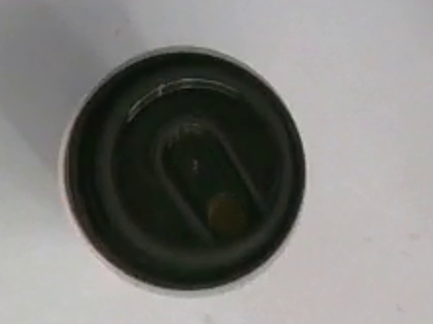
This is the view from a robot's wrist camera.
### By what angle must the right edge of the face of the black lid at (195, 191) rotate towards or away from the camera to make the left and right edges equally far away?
Turn it 13 deg towards the camera.

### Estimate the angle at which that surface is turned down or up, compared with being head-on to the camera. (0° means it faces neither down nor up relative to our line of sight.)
9 deg up.

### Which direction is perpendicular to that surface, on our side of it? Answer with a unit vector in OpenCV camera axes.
[0.25, -0.18, -0.95]

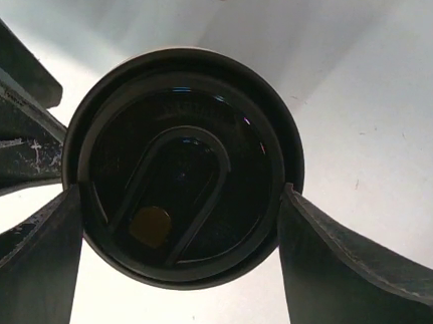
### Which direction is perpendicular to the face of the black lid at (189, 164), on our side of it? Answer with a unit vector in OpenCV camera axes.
[0.05, 0.15, -0.99]

